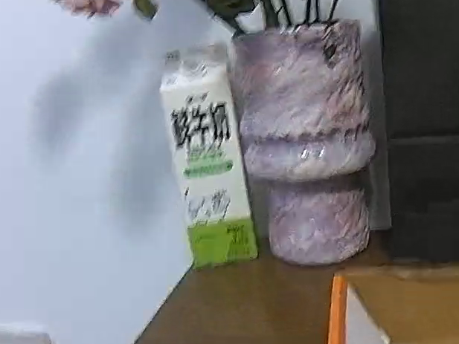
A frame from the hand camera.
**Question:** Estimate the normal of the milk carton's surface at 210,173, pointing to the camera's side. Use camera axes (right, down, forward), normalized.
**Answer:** (-0.06, 0.24, -0.97)

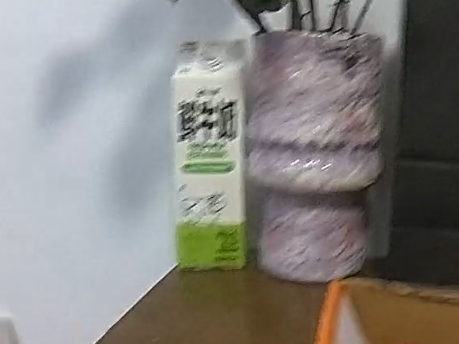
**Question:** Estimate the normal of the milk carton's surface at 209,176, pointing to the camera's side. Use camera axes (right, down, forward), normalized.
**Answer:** (-0.09, 0.18, -0.98)

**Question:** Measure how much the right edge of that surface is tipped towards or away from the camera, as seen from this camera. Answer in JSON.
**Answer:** {"direction": "towards", "degrees": 7}

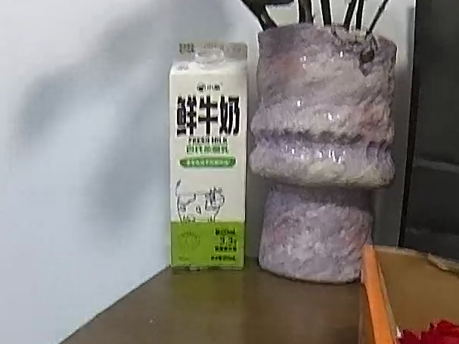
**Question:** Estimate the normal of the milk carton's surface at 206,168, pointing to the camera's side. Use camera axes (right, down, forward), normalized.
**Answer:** (-0.03, 0.05, -1.00)

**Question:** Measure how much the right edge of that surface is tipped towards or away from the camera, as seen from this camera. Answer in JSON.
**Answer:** {"direction": "towards", "degrees": 4}

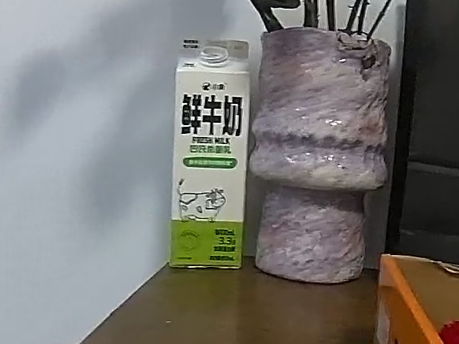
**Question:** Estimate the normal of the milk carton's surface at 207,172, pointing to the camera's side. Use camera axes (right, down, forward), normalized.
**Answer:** (0.06, 0.08, -1.00)

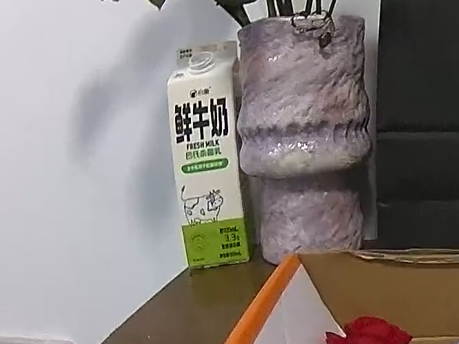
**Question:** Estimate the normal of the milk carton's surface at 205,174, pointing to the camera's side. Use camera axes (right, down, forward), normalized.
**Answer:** (-0.19, 0.14, -0.97)

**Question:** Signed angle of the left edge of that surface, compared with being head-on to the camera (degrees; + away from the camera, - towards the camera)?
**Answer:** 14

